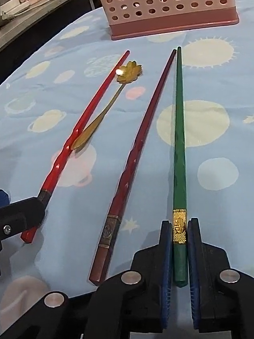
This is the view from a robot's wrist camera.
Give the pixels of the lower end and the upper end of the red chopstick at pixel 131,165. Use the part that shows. 95,284 and 175,49
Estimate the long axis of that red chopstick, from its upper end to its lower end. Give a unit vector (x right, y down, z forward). x=-0.28, y=0.79, z=-0.54
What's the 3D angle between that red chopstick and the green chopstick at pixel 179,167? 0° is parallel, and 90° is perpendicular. 10 deg
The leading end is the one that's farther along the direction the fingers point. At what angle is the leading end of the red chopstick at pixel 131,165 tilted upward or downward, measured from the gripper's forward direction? 38 deg upward
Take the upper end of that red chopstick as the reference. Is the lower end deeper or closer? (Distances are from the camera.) Closer
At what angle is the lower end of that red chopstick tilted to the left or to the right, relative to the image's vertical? 19 deg to the left
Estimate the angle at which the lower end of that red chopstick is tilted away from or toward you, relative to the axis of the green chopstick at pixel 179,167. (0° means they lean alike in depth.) 5 deg away from me
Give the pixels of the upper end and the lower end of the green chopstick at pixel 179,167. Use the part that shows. 179,47 and 180,286
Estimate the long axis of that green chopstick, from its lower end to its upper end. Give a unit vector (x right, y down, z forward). x=0.13, y=-0.78, z=0.62
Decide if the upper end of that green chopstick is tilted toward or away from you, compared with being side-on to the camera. Away from me
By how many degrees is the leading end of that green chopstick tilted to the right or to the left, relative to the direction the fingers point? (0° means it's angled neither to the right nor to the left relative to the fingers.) 1 deg to the left
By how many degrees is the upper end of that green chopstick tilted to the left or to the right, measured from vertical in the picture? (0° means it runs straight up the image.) 0 deg
